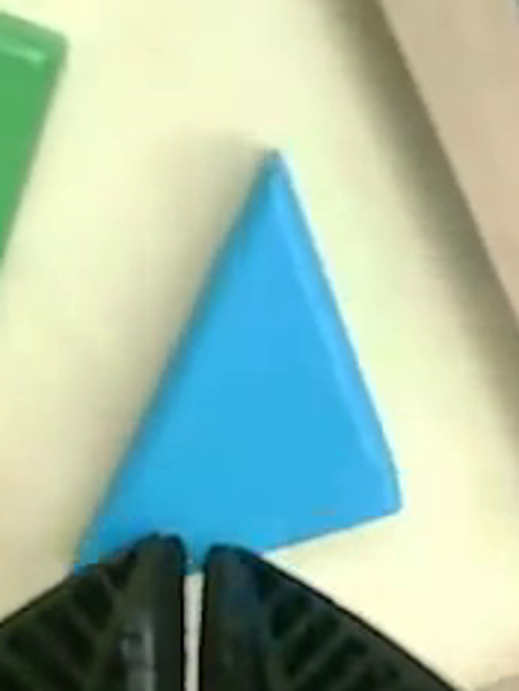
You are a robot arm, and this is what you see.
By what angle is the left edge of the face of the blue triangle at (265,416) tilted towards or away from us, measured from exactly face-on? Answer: 2 degrees away
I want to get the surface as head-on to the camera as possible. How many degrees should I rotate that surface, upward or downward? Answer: Turn it 24 degrees up
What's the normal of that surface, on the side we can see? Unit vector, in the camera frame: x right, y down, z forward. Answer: (-0.04, 0.36, -0.93)
